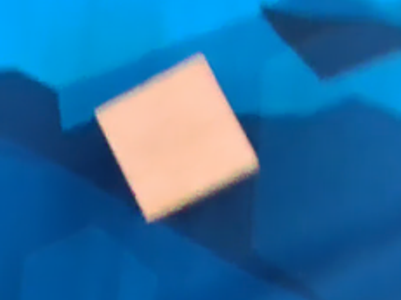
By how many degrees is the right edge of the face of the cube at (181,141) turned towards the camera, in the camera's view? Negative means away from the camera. 2
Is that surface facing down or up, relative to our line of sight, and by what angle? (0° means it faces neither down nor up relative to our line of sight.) 3° up.
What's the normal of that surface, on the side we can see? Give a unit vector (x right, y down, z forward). x=-0.01, y=-0.04, z=-1.00
